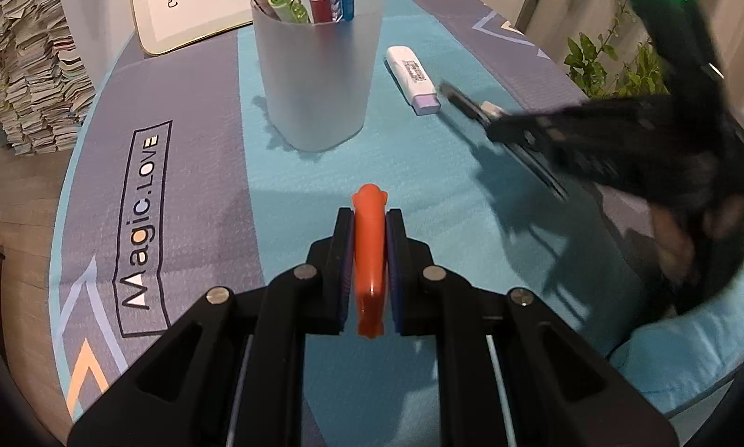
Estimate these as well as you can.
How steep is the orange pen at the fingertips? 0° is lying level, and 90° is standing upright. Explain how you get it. Ends: upper 368,184; lower 371,338
Axis, lower to upper (right, down, forward): (-0.02, -0.91, 0.41)
Up: (0.12, -0.41, -0.90)
Result: 0 degrees
